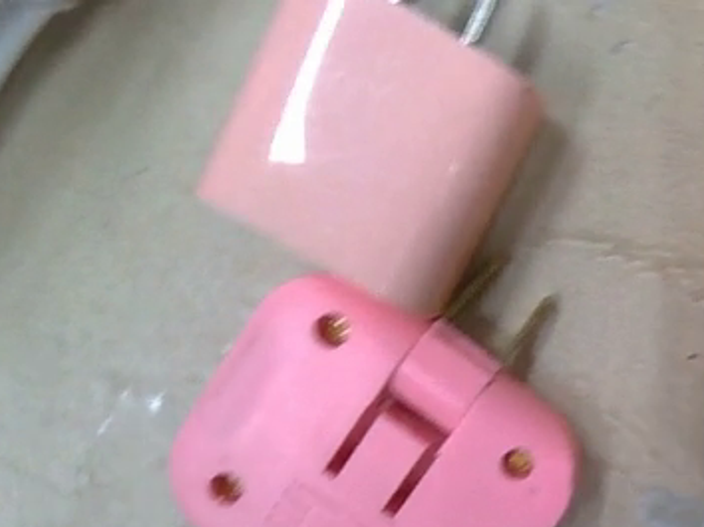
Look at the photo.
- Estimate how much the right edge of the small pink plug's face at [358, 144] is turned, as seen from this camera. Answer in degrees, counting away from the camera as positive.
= -16
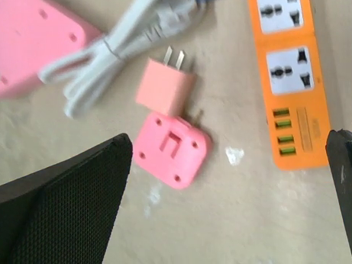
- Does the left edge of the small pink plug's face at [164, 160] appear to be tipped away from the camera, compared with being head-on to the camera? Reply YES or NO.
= YES
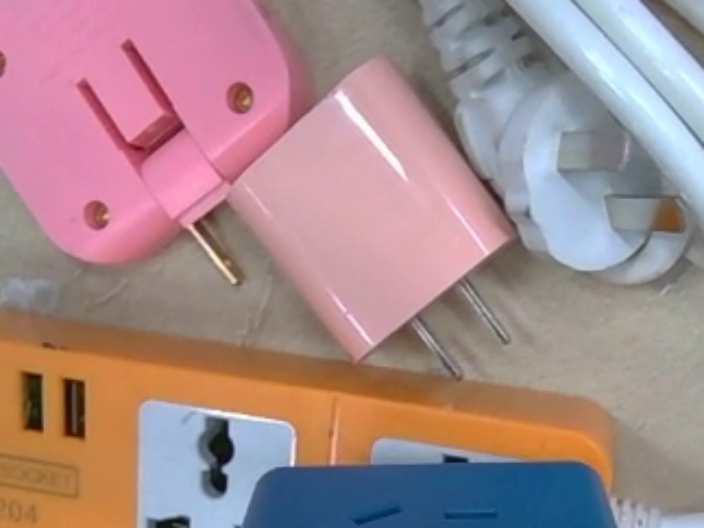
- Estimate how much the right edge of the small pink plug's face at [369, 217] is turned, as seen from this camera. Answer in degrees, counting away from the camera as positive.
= -13
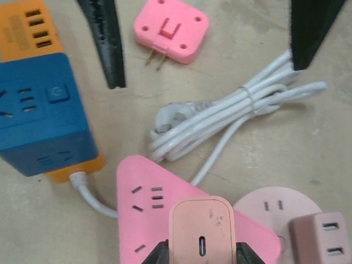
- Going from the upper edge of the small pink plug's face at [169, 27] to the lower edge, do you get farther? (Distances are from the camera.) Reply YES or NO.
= NO
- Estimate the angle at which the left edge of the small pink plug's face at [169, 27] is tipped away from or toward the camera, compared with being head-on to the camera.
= Toward by 4°.
